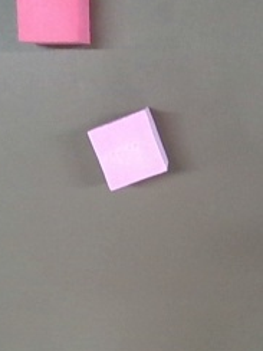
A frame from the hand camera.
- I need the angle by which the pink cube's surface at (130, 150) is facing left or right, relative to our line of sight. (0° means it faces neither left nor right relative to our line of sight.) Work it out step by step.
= Normal (right, down, forward): (-0.10, 0.17, -0.98)
Result: Left by 6 deg
